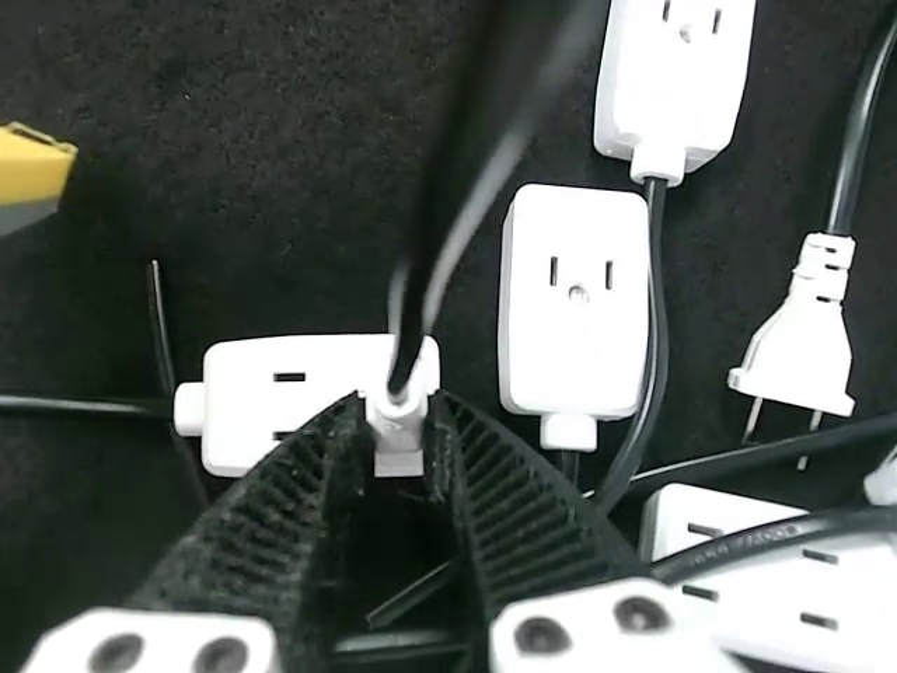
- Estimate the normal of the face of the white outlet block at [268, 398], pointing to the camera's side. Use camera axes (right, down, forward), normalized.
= x=-0.02, y=-0.15, z=-0.99
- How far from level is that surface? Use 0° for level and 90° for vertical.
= 5 degrees
